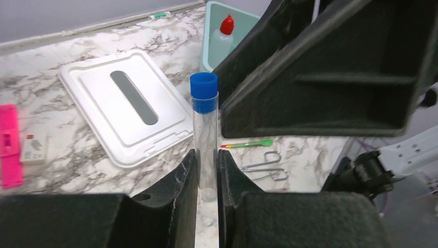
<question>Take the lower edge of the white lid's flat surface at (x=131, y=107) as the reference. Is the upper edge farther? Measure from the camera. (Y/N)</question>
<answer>Y</answer>
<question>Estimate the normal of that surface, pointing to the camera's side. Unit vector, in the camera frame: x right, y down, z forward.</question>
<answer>(0.31, -0.55, -0.77)</answer>
